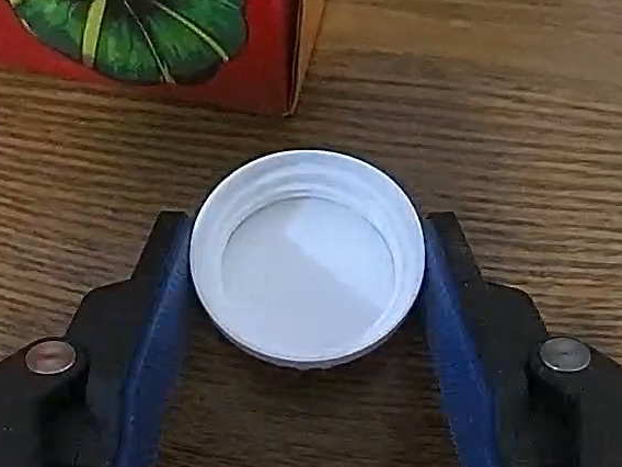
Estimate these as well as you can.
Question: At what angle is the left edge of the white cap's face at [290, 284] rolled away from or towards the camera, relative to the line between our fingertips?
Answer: Away by 2°

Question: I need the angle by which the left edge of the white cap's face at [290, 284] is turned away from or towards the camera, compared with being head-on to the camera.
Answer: Away by 4°

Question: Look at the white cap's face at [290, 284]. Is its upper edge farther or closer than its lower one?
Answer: Farther

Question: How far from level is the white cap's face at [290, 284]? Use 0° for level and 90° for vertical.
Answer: 4°

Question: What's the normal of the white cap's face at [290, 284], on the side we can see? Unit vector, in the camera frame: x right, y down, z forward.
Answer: (-0.03, -0.40, -0.91)

